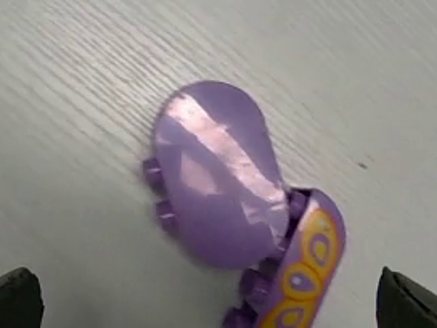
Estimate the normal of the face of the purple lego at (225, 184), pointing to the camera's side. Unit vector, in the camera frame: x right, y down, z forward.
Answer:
[0.11, -0.01, -0.99]
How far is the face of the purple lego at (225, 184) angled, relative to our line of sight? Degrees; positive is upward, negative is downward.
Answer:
-1
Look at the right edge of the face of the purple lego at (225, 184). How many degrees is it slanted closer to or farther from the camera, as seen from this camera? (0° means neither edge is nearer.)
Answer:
farther by 7°
